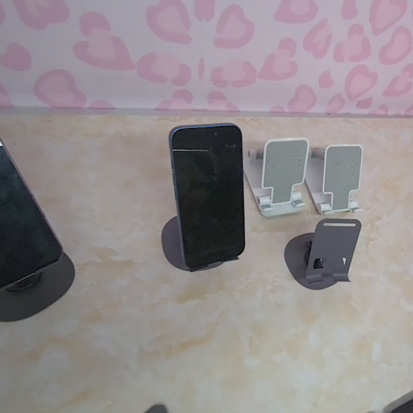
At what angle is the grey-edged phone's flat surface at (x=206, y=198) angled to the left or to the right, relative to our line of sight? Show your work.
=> Normal (right, down, forward): [0.31, 0.38, -0.87]
Result: Right by 20 deg.
